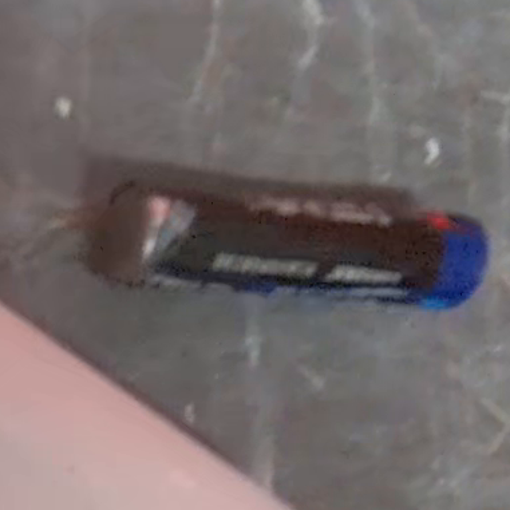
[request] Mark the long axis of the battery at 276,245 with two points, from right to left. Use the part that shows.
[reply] 485,268 and 93,225
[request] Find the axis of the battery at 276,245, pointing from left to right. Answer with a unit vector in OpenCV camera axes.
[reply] x=0.88, y=0.14, z=0.45
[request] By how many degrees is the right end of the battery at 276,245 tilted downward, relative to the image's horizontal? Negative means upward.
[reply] 6
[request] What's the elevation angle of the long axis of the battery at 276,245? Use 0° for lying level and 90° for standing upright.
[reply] 7 degrees
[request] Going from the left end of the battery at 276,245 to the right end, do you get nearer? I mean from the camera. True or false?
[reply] False
